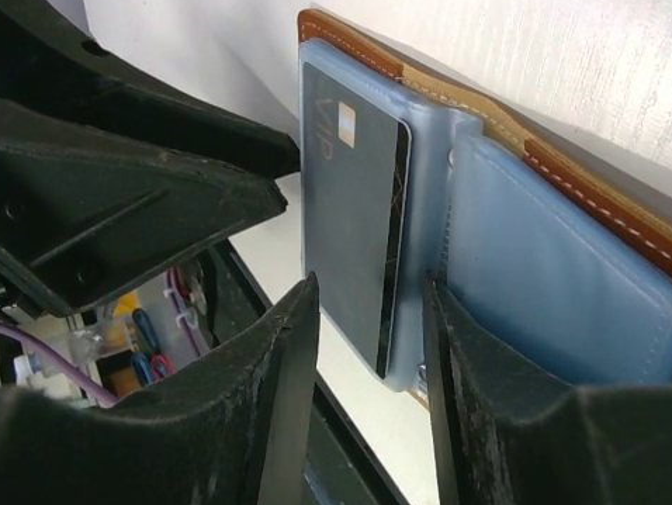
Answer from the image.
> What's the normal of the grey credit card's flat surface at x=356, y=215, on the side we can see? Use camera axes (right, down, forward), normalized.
x=-0.88, y=0.26, z=-0.40
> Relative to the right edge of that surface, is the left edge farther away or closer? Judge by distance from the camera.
farther away
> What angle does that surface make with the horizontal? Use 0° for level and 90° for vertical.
2°
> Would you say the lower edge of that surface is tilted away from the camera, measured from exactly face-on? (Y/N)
Y
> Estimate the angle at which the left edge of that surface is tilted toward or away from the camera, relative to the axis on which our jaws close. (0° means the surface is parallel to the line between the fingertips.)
away by 57°
